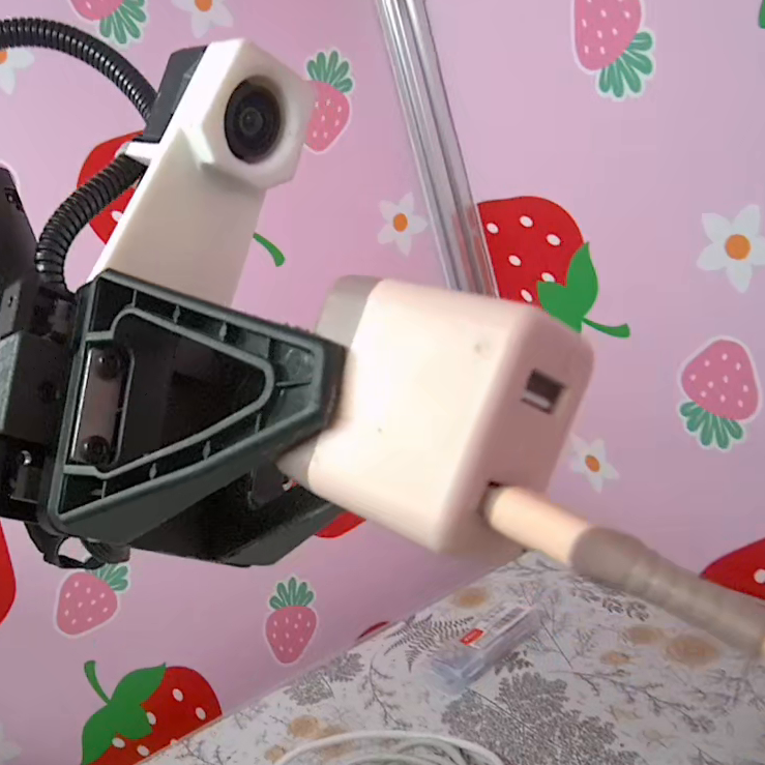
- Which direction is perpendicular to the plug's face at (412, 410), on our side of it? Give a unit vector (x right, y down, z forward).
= (-0.58, -0.24, -0.77)
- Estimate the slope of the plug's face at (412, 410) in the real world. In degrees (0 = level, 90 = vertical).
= 56 deg
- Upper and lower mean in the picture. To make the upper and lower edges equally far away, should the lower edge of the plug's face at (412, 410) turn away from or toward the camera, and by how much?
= turn it 15 deg away from the camera
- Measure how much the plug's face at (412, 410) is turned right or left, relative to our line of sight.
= 34 deg left
